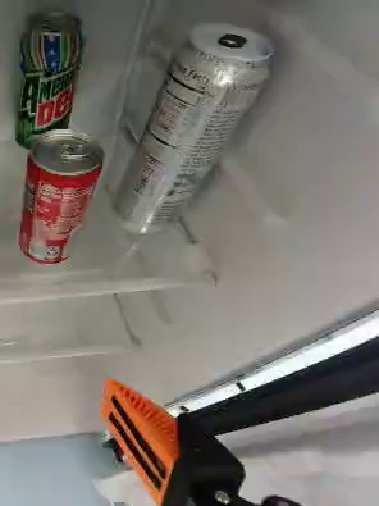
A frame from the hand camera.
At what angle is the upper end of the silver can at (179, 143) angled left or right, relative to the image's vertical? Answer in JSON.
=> {"direction": "right", "degrees": 28}
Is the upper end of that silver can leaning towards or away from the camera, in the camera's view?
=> Towards
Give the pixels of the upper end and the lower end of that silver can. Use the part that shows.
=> (240, 27) and (131, 231)
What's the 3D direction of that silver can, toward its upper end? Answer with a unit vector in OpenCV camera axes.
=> x=0.45, y=-0.63, z=-0.64
